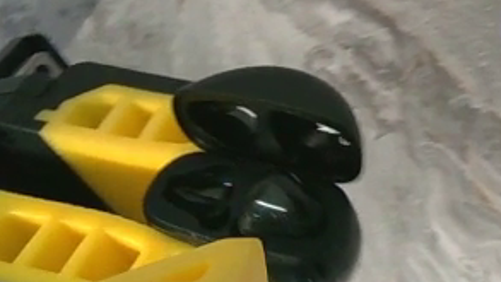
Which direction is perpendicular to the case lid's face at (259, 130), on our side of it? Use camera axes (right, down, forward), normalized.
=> (-0.46, 0.46, -0.76)
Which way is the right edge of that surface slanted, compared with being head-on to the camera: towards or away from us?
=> Towards us
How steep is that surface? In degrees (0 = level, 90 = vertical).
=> 46°
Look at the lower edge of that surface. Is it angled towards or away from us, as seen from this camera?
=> Away from us
